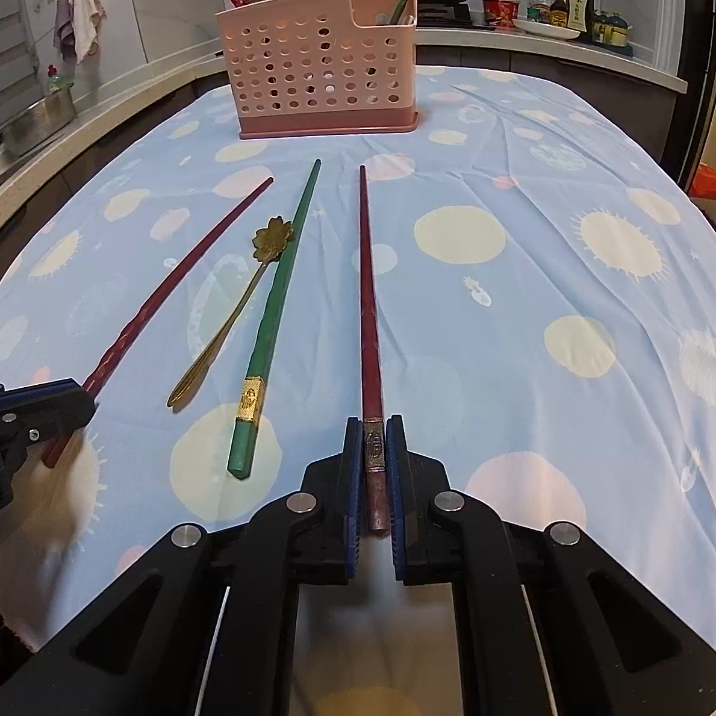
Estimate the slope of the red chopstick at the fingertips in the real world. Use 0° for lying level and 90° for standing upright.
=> 1°
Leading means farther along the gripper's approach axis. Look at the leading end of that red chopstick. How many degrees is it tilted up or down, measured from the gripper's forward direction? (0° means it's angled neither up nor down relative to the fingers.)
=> Up by 35°
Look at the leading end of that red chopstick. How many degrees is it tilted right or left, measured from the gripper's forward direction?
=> Left by 3°
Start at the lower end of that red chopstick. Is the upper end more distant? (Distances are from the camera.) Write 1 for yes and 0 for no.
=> 1
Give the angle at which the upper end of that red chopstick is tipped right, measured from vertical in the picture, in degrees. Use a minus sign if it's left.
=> -2
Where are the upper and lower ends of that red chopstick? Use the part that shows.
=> (362, 165) and (378, 535)
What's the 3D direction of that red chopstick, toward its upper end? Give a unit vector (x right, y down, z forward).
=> x=-0.01, y=-0.80, z=0.60
